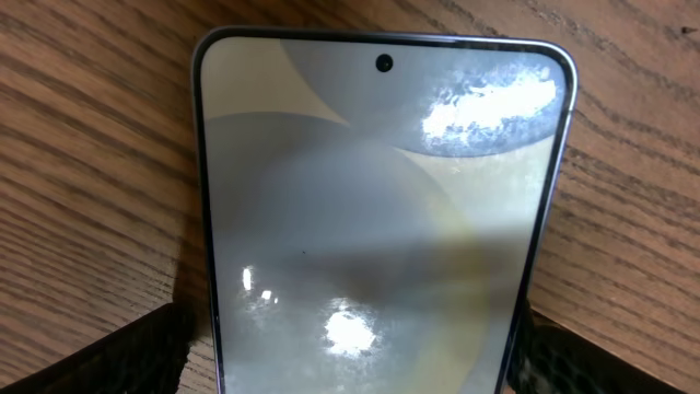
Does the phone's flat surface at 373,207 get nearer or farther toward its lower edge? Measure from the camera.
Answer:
farther
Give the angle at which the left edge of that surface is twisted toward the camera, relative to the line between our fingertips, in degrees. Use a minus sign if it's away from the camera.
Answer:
-1
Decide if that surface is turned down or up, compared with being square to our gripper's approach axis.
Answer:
up
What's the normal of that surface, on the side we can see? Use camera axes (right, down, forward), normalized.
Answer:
x=-0.01, y=0.30, z=-0.95
